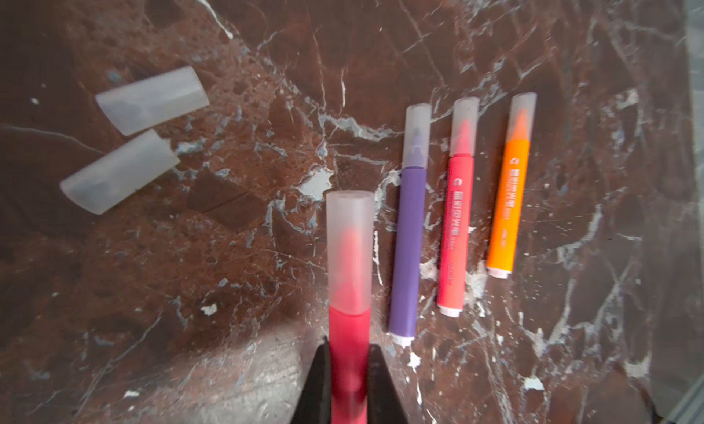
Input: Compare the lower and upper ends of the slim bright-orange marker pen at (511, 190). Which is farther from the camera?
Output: upper
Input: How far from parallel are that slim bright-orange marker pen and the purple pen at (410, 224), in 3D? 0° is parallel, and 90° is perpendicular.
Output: 8 degrees
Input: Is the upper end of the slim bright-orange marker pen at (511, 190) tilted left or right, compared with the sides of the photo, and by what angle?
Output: right by 8 degrees
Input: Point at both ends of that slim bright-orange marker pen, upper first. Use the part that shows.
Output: (526, 93) and (498, 278)
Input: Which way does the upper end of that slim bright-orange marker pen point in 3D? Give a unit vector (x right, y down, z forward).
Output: (0.22, -0.97, 0.13)
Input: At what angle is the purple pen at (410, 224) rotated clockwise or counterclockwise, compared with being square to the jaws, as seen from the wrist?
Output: clockwise by 6 degrees
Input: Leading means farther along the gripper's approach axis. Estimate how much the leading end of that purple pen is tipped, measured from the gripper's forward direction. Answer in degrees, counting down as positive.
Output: -61
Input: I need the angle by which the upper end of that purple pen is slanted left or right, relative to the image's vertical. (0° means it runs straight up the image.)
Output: right by 4 degrees
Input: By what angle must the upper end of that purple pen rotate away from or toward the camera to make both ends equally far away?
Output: turn it toward the camera by 3 degrees
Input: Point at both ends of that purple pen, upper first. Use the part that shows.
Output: (419, 104) and (401, 345)
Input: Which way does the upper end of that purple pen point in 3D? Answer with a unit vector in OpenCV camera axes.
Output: (0.09, -0.99, 0.08)
